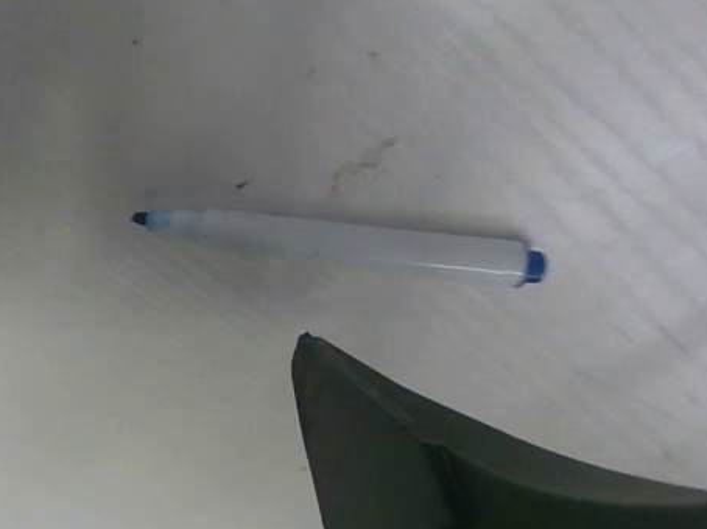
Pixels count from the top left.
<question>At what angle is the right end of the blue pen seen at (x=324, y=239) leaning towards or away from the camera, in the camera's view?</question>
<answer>away from the camera by 10°</answer>
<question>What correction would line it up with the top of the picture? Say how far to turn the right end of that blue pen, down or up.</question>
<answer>turn it up by 7°</answer>
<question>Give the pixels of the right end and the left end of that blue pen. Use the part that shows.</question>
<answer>(x=545, y=266) and (x=133, y=216)</answer>
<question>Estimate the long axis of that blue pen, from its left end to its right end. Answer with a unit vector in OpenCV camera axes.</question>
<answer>[0.97, 0.13, 0.20]</answer>
